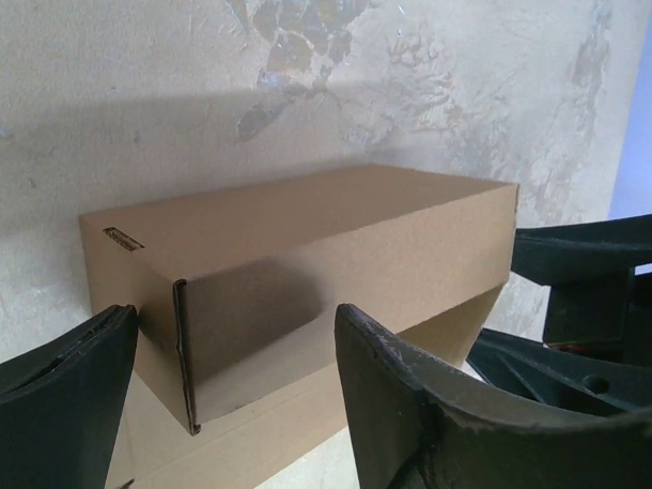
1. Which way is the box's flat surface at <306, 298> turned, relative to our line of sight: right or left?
Right
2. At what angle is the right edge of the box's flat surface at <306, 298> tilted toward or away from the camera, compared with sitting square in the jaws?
Away by 34°
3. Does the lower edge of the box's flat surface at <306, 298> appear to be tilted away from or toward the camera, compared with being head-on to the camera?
Away
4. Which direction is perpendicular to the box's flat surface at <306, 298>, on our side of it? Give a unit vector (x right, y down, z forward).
[0.68, 0.22, -0.70]
